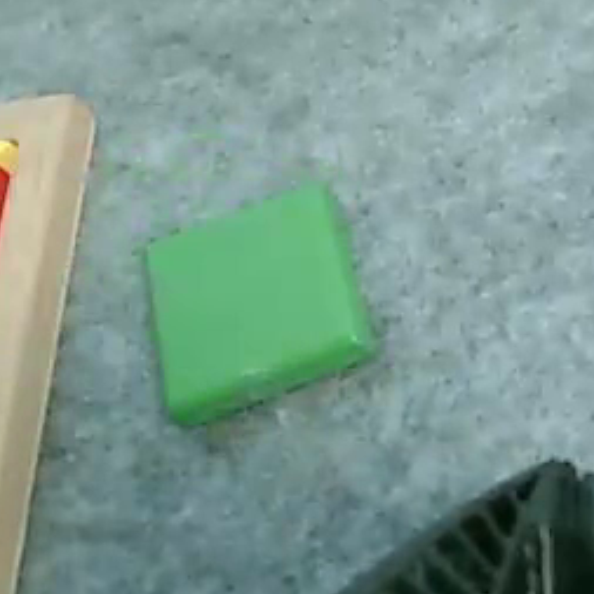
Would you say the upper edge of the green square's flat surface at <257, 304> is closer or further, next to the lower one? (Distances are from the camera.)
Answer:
further
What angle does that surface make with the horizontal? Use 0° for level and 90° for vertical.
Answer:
1°
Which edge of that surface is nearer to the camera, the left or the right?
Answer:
right
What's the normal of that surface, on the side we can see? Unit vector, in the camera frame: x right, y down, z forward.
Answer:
x=-0.42, y=-0.41, z=-0.81
